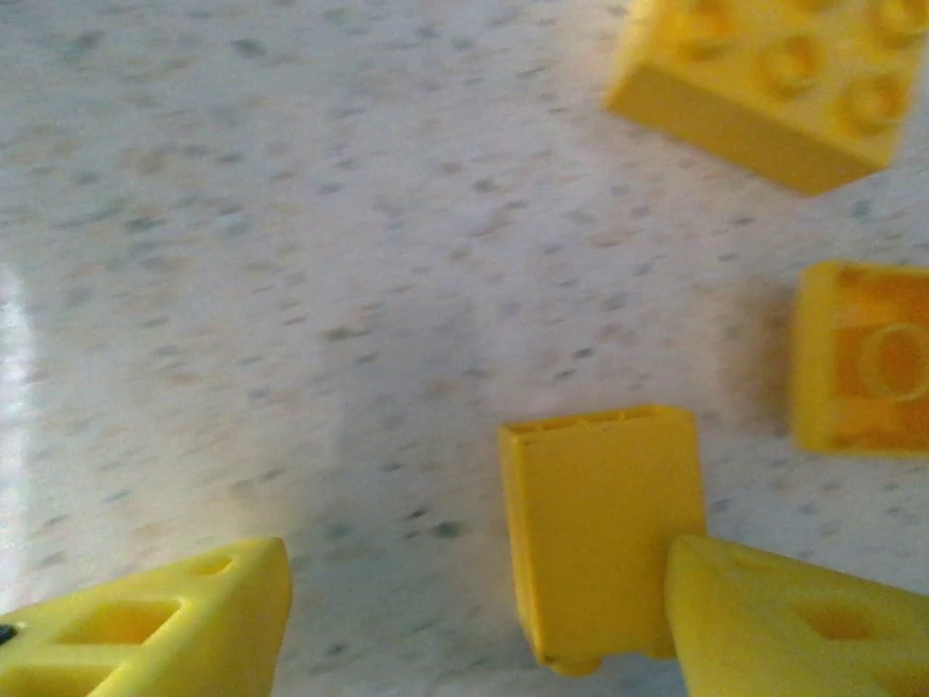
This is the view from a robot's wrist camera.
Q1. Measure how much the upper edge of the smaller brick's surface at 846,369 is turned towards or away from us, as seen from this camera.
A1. towards us by 3°

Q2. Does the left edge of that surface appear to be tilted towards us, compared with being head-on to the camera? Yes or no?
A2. yes

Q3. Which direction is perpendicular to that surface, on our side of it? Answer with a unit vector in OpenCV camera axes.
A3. [0.10, 0.01, -0.99]

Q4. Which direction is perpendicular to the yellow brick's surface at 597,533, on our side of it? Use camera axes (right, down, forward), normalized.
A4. [0.08, -0.05, -1.00]

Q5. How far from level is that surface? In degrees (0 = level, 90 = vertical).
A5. 3°

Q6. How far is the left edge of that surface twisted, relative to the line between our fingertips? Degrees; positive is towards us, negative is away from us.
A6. 5

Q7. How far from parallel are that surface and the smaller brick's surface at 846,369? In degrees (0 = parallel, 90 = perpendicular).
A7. 4°

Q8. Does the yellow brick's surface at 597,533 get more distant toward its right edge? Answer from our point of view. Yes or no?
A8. yes

